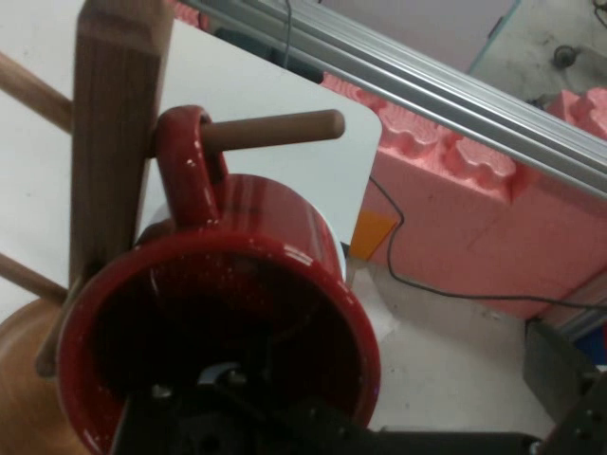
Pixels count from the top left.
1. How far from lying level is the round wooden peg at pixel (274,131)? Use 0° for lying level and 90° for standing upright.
28 degrees
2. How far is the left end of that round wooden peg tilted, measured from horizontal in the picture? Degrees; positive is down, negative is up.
7
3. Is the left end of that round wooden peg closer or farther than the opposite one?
farther
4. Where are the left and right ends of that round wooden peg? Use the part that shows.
(202,140) and (345,122)
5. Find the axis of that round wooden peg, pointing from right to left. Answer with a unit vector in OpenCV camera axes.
[-0.98, 0.10, 0.15]
